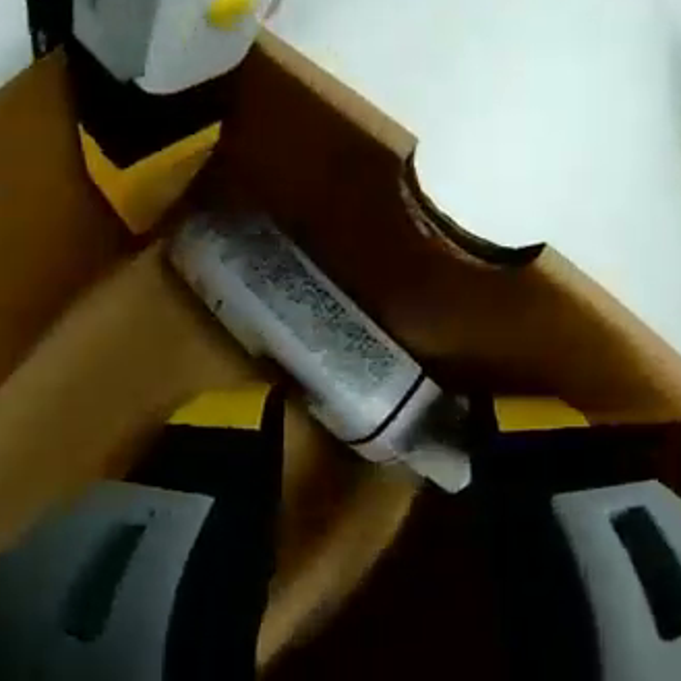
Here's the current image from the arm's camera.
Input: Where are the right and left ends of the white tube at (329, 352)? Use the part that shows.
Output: (475, 478) and (195, 213)
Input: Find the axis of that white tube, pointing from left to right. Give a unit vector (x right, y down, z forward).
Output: (0.72, 0.70, 0.03)
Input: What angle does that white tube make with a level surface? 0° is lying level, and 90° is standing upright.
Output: 1 degree.
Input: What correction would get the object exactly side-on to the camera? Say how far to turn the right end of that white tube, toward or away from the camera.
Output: Turn it 2 degrees toward the camera.
